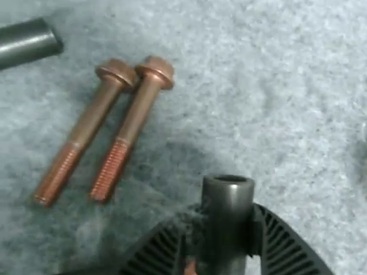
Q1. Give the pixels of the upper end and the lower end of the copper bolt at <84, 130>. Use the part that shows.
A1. <125, 63> and <40, 203>

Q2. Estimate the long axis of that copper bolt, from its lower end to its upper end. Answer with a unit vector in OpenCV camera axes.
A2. [0.42, -0.86, 0.28]

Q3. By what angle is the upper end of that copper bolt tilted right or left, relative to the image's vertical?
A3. 31 degrees right

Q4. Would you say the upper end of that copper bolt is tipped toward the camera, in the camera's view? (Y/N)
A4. N

